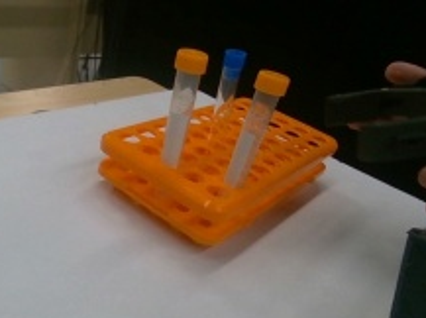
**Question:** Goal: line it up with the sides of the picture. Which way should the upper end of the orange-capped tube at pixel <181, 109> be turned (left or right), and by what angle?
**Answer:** Turn it 12° left.

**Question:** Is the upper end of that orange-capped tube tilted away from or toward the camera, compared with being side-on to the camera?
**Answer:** Toward.

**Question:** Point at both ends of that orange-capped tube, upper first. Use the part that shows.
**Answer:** <194, 49> and <169, 165>

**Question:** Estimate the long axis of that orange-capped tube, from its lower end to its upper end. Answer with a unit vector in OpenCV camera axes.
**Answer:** (0.24, -0.88, -0.41)

